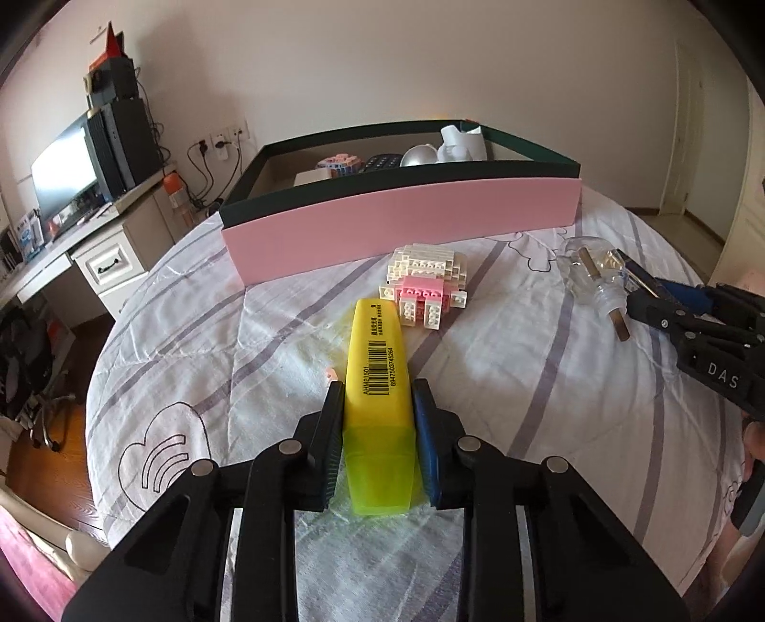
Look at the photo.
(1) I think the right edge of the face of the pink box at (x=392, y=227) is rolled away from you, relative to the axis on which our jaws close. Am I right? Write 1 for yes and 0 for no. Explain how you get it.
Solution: Normal (right, down, forward): [0.22, 0.63, -0.74]
Line between the fingertips: [1.00, 0.01, 0.04]
Result: 1
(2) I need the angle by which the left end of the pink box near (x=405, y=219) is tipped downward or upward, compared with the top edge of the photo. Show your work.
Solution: Ends: left (x=228, y=262); right (x=584, y=200)
Result: Downward by 10°.
